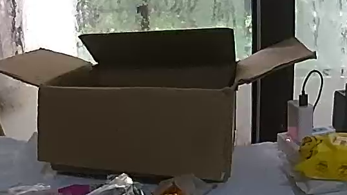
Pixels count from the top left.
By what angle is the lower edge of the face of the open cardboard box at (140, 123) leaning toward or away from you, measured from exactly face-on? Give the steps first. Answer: Normal (right, down, forward): (-0.18, 0.08, -0.98)
Result: away from me by 8°
